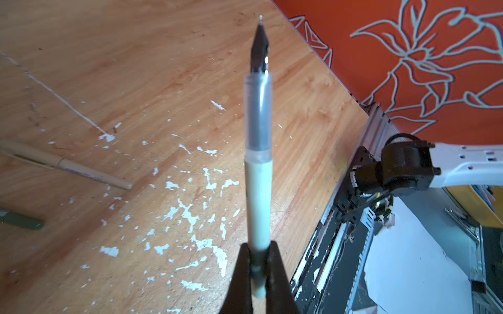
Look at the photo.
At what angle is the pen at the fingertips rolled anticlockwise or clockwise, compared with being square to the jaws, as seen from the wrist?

anticlockwise by 1 degree

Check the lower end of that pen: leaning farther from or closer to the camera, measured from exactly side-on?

farther

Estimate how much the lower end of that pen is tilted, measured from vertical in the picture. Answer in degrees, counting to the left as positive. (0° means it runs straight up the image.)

-1

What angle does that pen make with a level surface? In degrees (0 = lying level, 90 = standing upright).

35 degrees

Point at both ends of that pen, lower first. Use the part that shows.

<260, 297> and <257, 15>

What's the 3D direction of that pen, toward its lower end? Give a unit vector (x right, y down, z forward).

x=0.03, y=0.94, z=0.35

